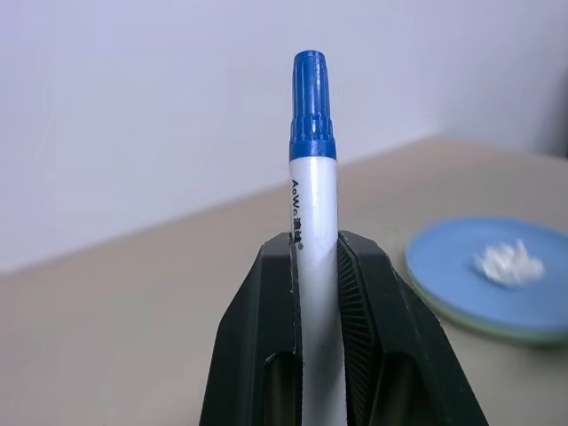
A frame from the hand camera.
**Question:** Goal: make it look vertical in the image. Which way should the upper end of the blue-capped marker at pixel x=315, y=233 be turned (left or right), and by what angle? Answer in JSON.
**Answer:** {"turn": "right", "degrees": 3}

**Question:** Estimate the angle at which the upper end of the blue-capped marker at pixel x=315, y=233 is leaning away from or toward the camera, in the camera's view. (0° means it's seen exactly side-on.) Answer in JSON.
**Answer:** {"direction": "away", "degrees": 13}

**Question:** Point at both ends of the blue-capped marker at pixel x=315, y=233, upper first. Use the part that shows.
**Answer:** x=304, y=51 and x=326, y=425

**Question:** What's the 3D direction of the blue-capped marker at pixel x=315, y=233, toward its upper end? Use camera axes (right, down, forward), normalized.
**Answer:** (-0.04, -0.97, 0.23)

